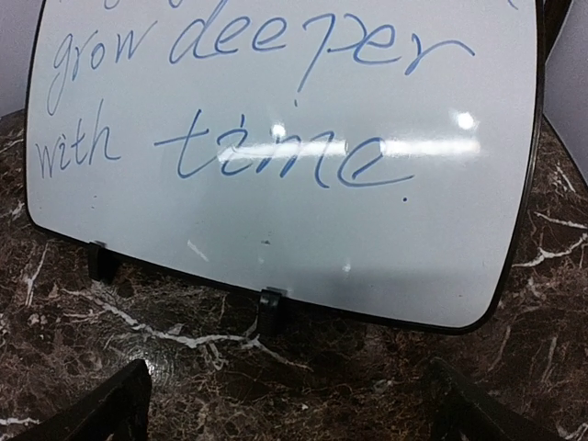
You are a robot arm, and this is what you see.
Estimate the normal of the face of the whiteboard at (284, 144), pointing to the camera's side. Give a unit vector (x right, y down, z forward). (-0.21, 0.21, -0.95)
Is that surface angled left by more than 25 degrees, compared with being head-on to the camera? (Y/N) N
